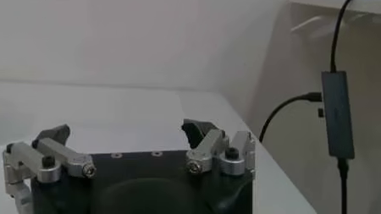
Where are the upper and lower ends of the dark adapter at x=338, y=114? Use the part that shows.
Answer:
x=334, y=71 and x=341, y=158
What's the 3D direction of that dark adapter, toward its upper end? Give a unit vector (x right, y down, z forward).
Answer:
x=-0.04, y=-0.99, z=-0.14
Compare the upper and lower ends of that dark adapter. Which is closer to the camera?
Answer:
The upper end.
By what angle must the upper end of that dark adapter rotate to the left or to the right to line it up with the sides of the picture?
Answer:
Turn it 4° to the right.
